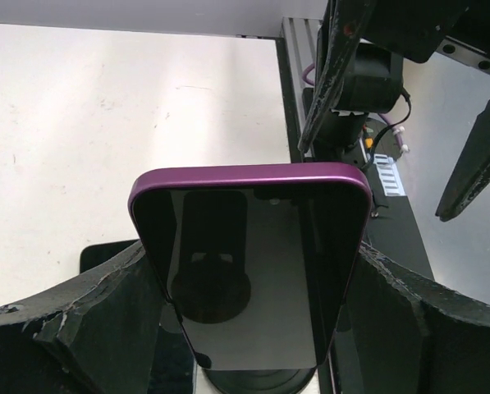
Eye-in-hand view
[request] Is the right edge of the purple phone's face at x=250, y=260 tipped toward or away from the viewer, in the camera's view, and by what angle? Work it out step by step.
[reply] Normal (right, down, forward): [-0.03, 0.66, -0.75]
Result: 2 degrees toward the viewer
